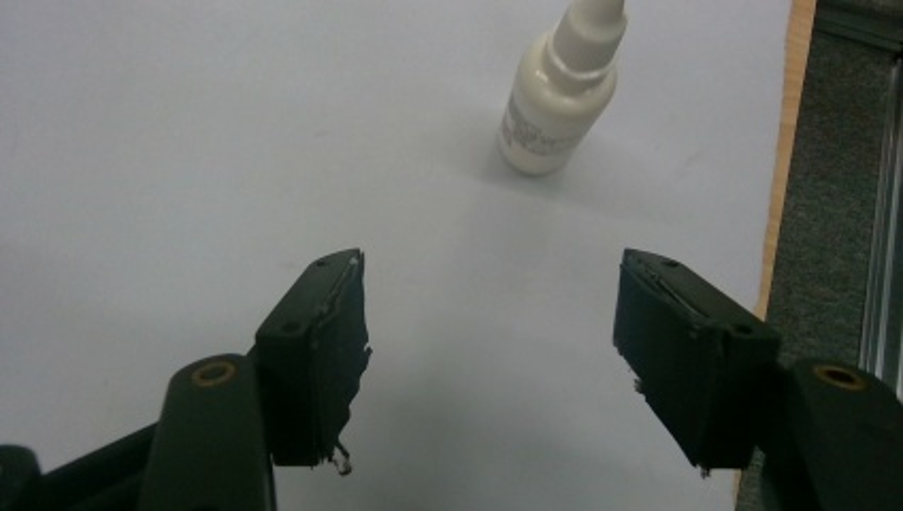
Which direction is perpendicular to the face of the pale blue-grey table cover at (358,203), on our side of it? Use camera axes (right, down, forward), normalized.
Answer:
x=0.05, y=-0.19, z=-0.98
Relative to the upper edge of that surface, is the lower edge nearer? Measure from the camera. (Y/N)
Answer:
Y
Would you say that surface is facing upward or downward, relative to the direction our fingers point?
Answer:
upward
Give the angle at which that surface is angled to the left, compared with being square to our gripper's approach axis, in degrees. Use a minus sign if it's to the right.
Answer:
-2
